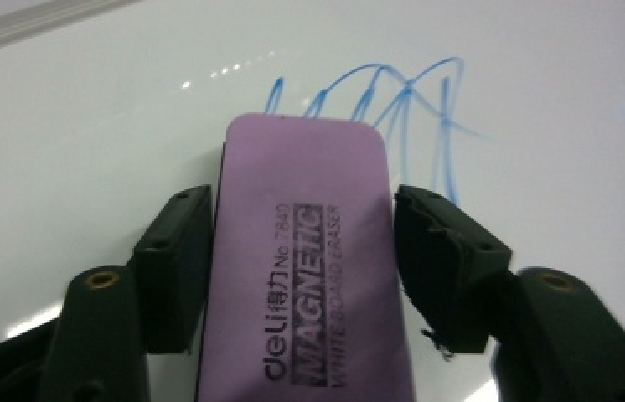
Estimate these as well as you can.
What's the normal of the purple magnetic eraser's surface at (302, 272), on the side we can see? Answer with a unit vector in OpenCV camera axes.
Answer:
x=0.15, y=-0.45, z=-0.88
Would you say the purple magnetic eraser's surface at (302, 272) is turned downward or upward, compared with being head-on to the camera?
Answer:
upward
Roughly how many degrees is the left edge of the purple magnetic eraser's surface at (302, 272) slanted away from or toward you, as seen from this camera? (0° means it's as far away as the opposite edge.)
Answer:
7 degrees toward me
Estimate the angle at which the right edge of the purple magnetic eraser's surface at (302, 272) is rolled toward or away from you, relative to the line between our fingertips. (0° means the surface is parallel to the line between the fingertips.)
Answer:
2 degrees away from me
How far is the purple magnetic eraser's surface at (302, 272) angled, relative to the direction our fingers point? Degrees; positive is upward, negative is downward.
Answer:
44
